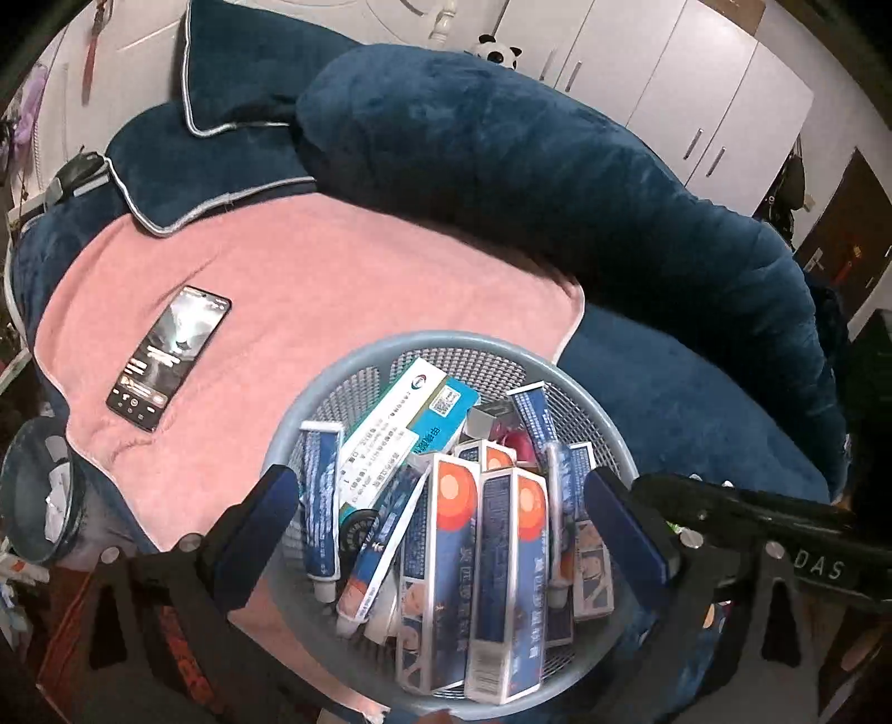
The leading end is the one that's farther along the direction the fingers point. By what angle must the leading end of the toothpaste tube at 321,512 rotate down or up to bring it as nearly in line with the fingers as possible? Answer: turn it down by 49 degrees
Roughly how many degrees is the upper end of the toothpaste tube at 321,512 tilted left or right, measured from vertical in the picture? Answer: left by 2 degrees
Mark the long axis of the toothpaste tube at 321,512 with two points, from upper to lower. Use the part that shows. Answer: 320,421 and 327,602
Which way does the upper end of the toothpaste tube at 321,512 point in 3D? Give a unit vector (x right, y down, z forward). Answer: [-0.10, -0.89, 0.45]
